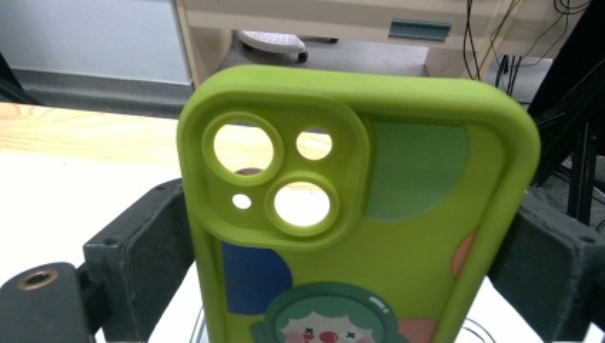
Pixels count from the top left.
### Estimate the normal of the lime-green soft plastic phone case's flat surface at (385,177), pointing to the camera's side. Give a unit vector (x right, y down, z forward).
(-0.05, 0.49, -0.87)

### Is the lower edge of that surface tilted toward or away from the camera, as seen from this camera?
Away.

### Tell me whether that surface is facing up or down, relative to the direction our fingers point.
Down.

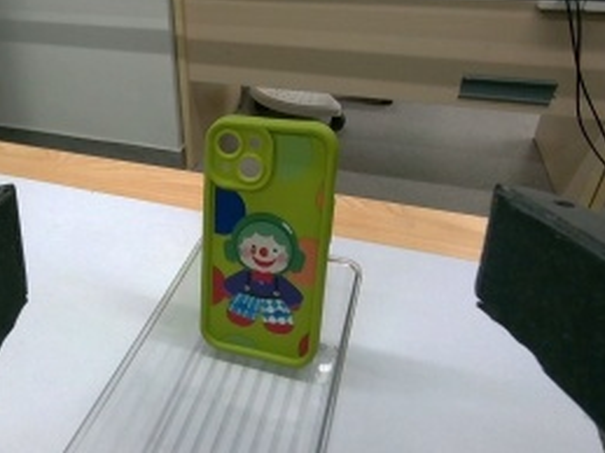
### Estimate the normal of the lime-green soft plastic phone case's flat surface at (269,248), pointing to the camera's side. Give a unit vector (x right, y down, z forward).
(-0.16, 0.34, -0.93)

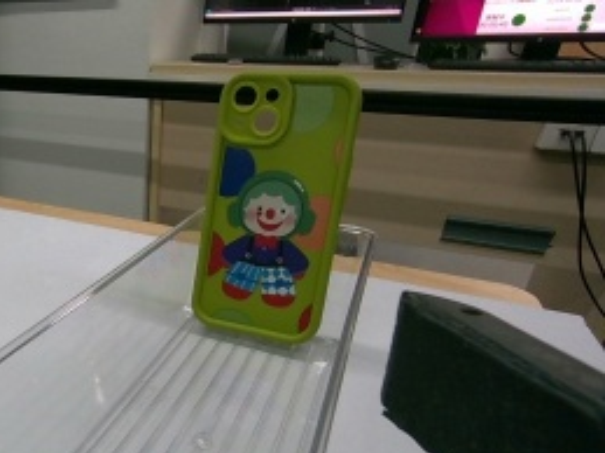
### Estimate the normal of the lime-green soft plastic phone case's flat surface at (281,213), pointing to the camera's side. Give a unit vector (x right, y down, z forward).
(-0.09, 0.01, -1.00)

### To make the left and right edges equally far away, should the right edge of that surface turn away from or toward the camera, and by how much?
Turn it 7 degrees away from the camera.

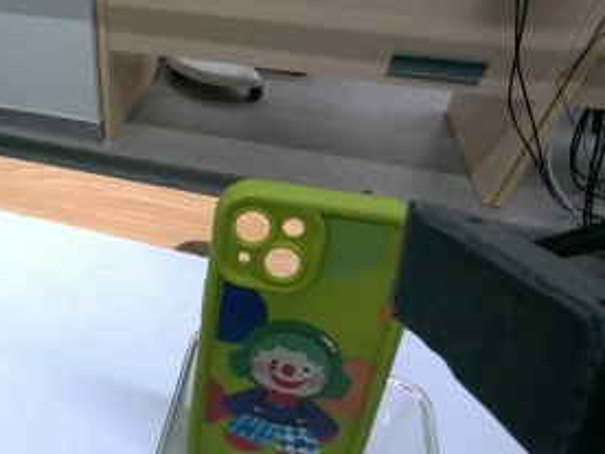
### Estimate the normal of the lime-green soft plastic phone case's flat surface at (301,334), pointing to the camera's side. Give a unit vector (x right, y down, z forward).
(0.02, 0.43, -0.90)

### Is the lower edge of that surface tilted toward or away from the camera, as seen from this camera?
Away.

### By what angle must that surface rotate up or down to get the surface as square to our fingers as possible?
Turn it 4 degrees up.

